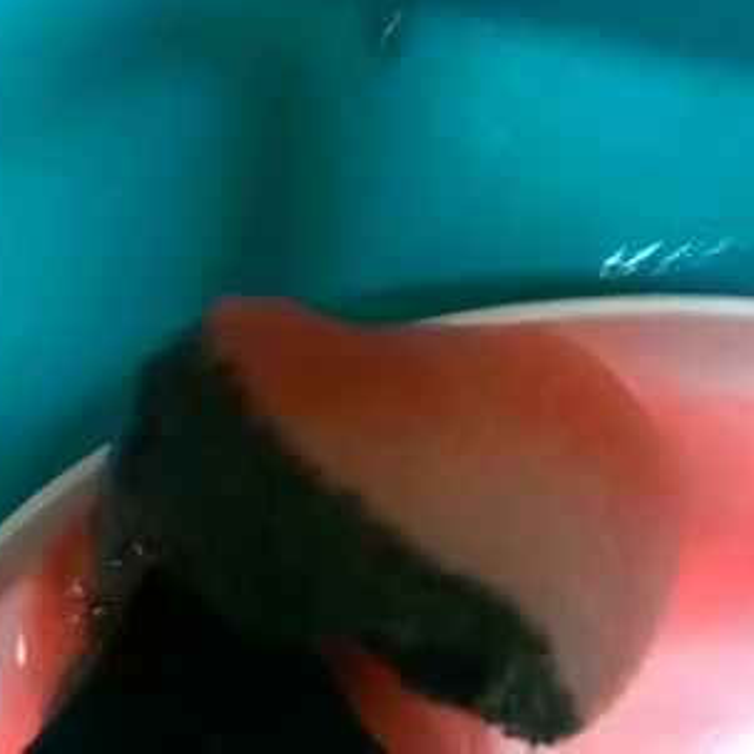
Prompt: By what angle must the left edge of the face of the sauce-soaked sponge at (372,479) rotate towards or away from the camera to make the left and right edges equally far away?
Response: turn it away from the camera by 19 degrees

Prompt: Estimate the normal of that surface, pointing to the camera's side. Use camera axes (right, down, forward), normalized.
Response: [0.33, -0.13, -0.93]

